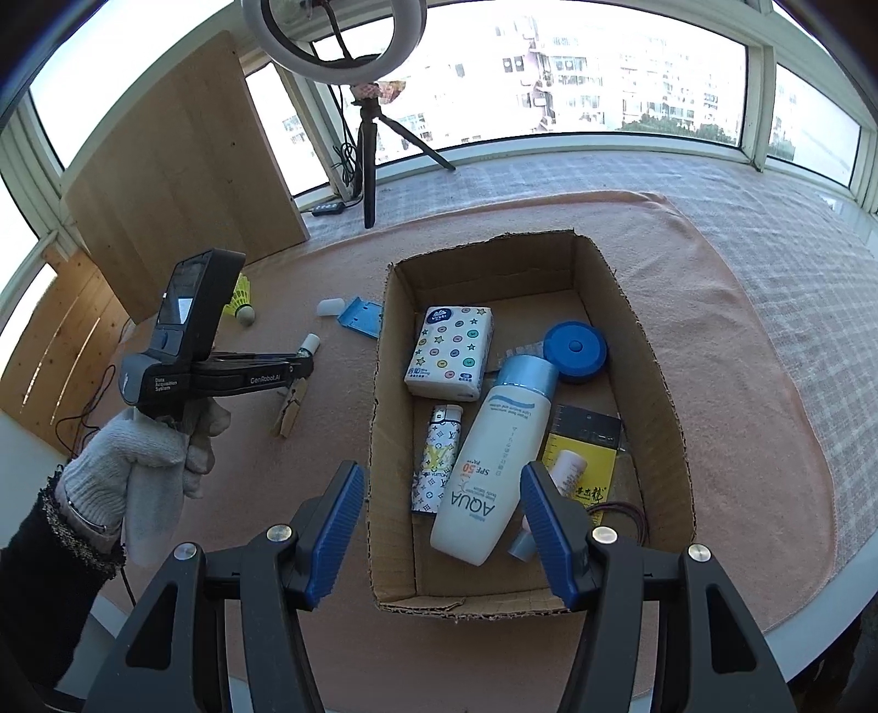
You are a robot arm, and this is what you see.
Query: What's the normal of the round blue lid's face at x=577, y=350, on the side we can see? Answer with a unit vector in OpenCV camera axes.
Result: [-0.25, -0.52, -0.82]
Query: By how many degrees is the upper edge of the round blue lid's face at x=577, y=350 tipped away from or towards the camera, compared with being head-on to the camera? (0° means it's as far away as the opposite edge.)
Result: Away from the camera by 32 degrees.
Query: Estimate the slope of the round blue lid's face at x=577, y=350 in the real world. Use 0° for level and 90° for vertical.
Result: 4 degrees.
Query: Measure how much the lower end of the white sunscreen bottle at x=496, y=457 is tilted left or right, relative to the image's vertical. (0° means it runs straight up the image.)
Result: Left by 22 degrees.
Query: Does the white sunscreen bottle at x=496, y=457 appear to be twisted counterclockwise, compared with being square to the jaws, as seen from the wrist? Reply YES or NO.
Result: NO
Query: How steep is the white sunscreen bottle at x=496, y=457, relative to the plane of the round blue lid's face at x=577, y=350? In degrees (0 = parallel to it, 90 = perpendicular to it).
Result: 5 degrees.
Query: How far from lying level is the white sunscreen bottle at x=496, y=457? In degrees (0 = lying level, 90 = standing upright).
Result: 1 degree.
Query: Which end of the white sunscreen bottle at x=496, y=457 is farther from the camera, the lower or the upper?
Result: The upper end.
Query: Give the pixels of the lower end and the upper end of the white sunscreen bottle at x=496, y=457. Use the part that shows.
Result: x=453, y=556 and x=534, y=356
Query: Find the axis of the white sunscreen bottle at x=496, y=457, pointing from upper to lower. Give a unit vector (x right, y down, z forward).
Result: [-0.42, 0.78, -0.47]
